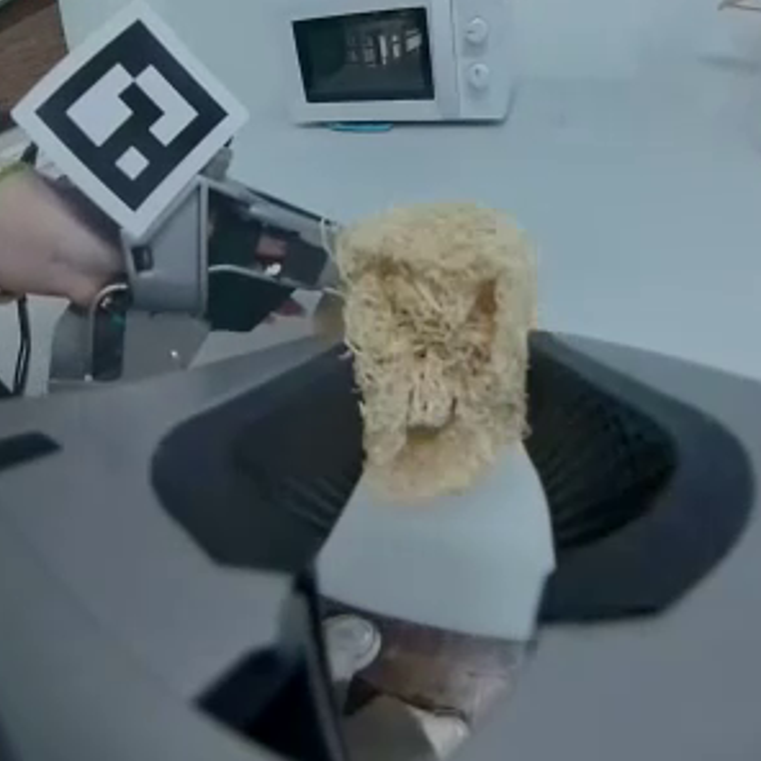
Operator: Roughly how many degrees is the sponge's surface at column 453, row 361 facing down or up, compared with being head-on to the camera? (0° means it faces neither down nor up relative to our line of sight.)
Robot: Down by 24 degrees
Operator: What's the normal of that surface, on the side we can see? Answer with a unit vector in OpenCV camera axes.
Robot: x=-0.18, y=0.44, z=-0.88
